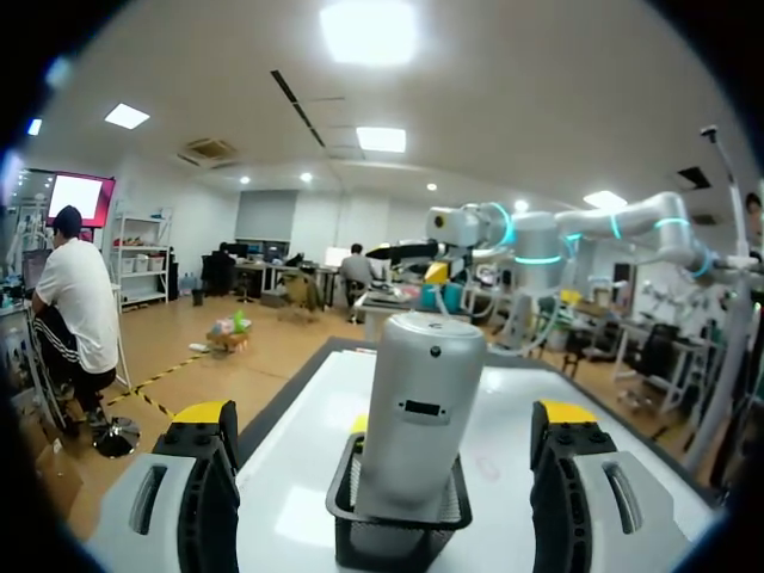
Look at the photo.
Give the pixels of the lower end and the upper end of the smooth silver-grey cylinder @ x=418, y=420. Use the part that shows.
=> x=389, y=520 and x=441, y=316
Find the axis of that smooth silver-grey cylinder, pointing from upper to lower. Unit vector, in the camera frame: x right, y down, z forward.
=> (-0.15, 0.99, 0.06)
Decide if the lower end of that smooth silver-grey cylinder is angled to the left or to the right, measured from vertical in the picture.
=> Left.
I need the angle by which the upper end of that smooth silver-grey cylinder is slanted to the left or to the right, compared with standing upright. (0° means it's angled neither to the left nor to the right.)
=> Right by 1°.
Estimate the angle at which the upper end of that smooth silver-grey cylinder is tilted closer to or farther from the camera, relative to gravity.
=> Farther by 2°.
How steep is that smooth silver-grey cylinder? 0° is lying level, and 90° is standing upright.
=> 88°.
